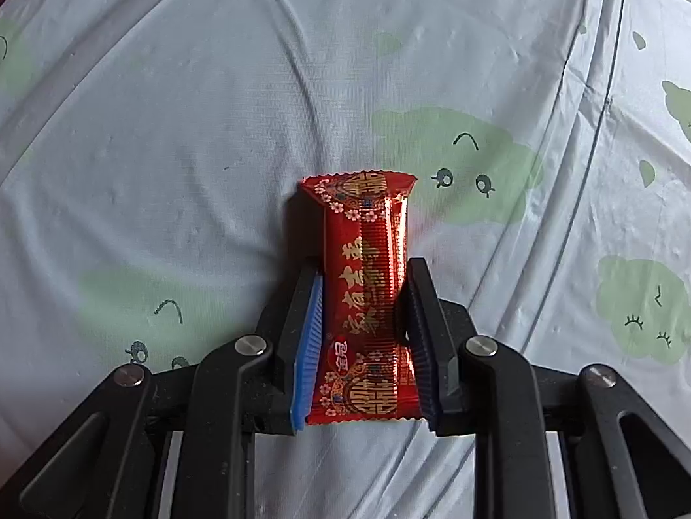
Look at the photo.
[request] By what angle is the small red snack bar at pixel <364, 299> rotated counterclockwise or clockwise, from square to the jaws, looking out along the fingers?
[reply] 0°
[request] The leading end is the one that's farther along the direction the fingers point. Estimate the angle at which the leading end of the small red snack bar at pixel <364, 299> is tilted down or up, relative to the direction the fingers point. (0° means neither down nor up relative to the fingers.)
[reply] Up by 57°
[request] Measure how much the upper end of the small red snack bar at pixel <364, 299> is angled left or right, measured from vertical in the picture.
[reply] 0°
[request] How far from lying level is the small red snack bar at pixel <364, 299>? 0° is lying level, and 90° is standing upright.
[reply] 5°
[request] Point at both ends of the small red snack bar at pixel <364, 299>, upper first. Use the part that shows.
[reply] <365, 171> and <363, 425>
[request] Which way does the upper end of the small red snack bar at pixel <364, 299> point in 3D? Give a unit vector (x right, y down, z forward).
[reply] x=0.01, y=-1.00, z=0.08
